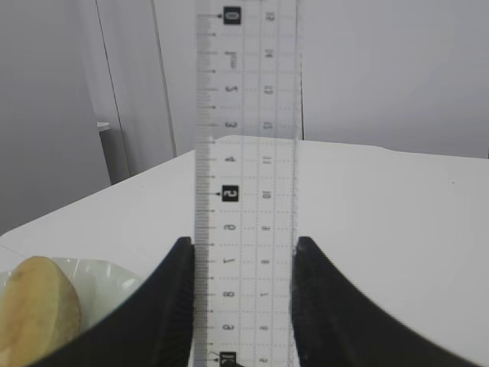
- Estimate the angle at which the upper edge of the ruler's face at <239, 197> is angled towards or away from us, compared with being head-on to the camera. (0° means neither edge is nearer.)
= 5 deg towards
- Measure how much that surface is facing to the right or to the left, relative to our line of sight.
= 0 deg
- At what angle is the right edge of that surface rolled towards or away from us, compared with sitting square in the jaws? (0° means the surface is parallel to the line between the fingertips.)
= 0 deg
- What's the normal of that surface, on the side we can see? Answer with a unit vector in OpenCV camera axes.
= [0.02, 0.04, -1.00]
